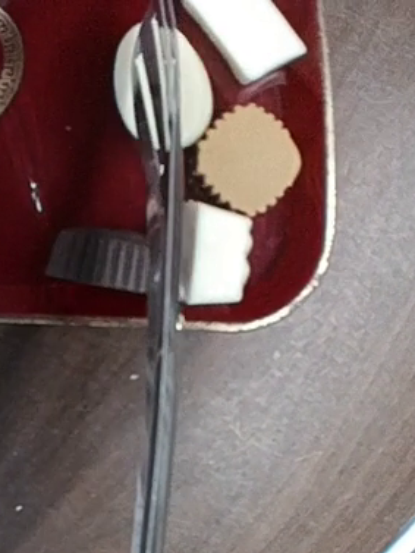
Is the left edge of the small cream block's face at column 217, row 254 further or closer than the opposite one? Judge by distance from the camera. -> Closer
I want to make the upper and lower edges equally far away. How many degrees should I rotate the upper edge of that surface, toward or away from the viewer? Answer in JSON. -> {"turn": "away", "degrees": 1}
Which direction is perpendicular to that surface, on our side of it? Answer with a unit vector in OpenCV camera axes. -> x=0.26, y=0.05, z=-0.96
